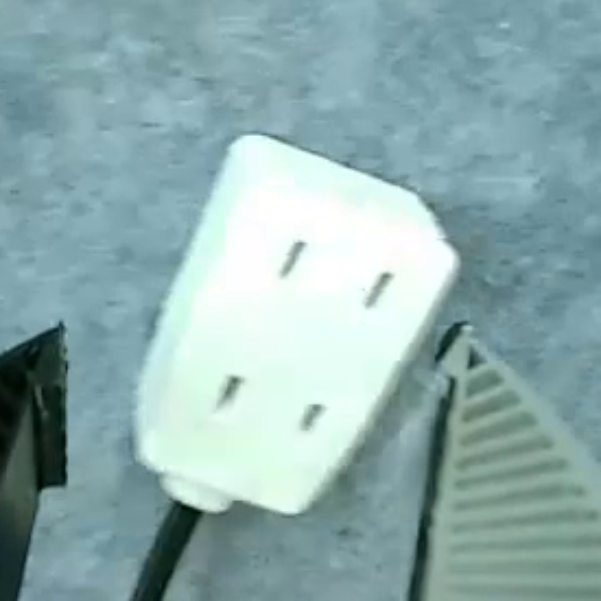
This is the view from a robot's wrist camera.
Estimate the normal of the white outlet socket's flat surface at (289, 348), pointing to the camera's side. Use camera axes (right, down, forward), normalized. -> (0.05, 0.48, -0.88)
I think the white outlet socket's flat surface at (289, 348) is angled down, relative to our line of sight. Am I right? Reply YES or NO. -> YES
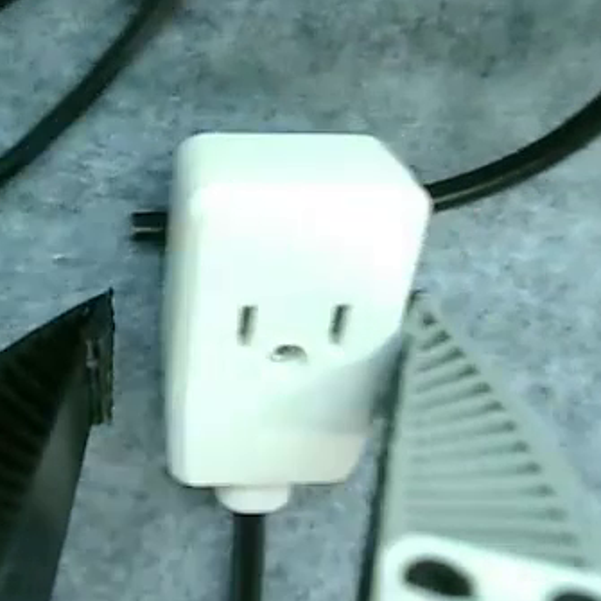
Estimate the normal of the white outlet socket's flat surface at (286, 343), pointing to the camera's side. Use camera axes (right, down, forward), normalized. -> (0.20, 0.54, -0.82)
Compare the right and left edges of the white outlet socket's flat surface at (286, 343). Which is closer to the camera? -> left
